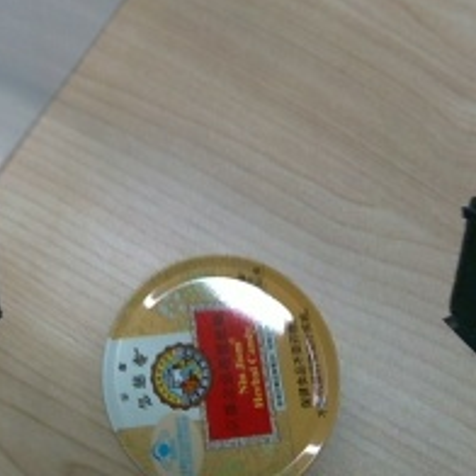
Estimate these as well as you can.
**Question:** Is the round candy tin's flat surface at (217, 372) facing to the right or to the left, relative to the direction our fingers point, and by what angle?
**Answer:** left by 1 deg

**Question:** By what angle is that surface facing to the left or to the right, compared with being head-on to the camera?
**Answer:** right by 4 deg

